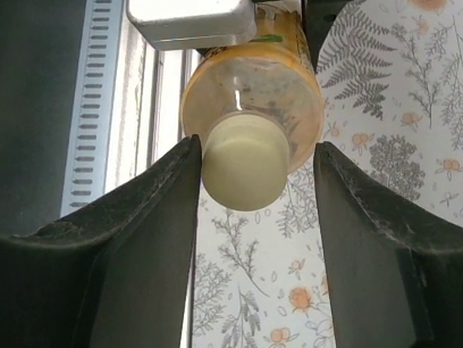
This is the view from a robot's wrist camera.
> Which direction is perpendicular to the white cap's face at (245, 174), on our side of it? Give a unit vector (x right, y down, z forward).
x=-0.05, y=0.51, z=-0.86
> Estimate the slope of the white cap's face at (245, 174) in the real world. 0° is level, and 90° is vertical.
37°.
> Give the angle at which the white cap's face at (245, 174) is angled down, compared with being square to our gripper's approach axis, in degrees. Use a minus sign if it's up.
-29
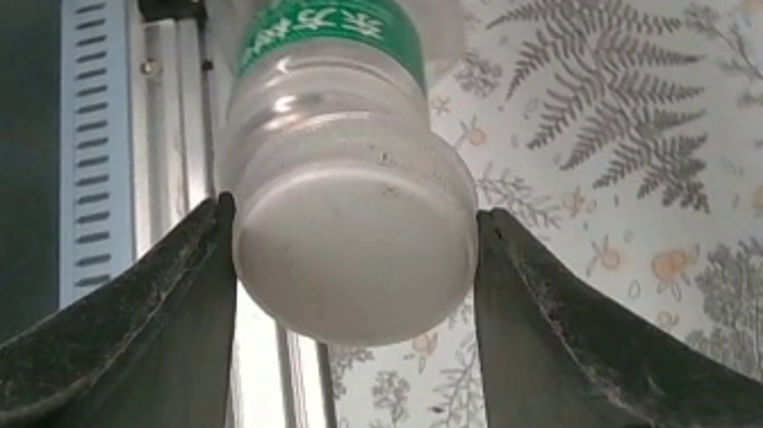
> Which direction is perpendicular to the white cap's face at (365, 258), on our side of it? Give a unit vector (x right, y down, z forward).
x=0.00, y=0.58, z=-0.82
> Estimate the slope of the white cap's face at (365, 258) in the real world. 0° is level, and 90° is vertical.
54°.
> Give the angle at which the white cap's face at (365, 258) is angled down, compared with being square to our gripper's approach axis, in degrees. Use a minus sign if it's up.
-21
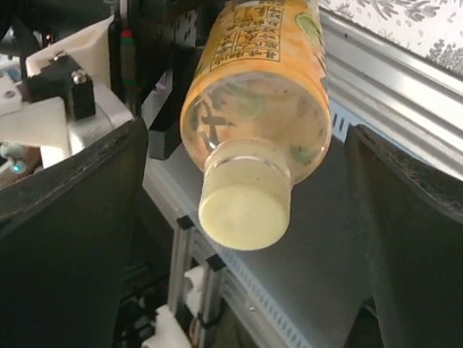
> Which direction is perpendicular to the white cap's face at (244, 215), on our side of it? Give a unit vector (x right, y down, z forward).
x=-0.16, y=0.54, z=-0.83
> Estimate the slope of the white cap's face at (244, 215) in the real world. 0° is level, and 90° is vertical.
45°.
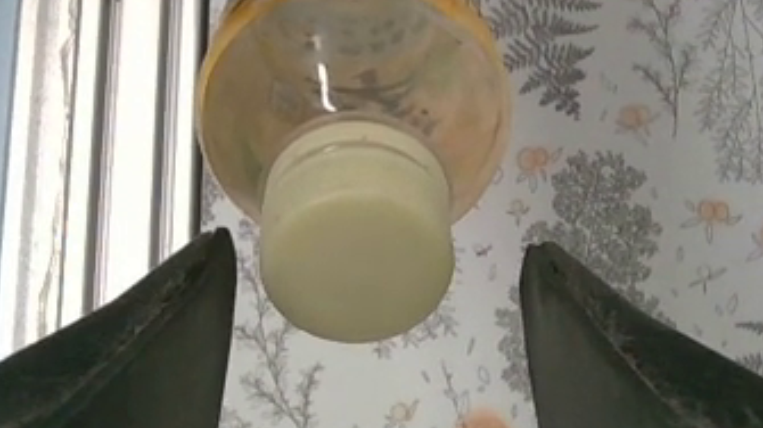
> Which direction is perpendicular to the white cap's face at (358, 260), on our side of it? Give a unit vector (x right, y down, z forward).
x=0.10, y=0.48, z=-0.87
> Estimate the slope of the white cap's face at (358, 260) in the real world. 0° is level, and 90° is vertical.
37°.
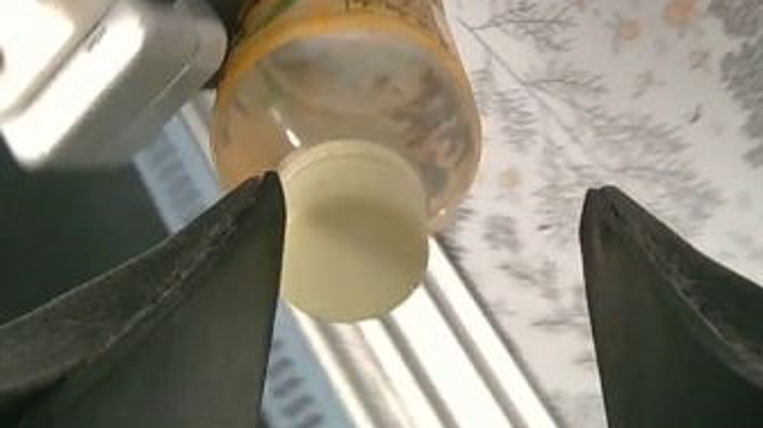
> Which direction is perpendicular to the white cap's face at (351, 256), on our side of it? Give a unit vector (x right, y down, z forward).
x=0.04, y=0.38, z=-0.93
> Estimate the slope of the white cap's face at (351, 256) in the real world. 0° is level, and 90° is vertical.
37°.
